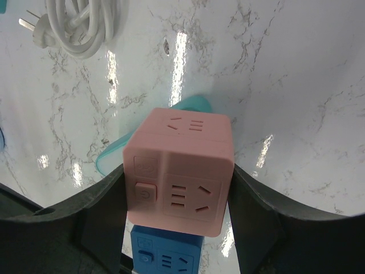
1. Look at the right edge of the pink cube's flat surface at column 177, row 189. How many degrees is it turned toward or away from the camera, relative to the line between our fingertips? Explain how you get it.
Normal (right, down, forward): (-0.11, 0.40, -0.91)
Line between the fingertips: (1.00, -0.01, 0.01)
Result: toward the camera by 7 deg
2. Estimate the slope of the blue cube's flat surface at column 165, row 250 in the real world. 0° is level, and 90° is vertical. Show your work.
Normal (right, down, forward): (-0.25, 0.37, -0.89)
Up: (-0.41, 0.41, -0.82)
Result: 10 deg
